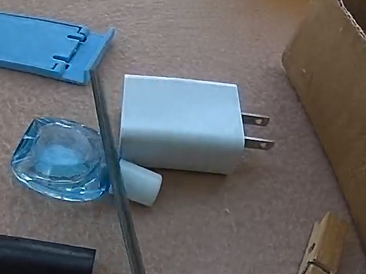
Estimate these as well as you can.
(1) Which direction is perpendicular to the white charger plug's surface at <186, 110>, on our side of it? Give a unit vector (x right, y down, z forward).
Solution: [0.17, -0.57, -0.80]
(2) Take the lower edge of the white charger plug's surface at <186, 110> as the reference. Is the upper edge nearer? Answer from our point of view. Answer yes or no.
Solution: no
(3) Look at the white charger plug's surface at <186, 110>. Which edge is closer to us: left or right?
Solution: left
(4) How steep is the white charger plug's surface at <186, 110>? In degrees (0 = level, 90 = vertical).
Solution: 2 deg
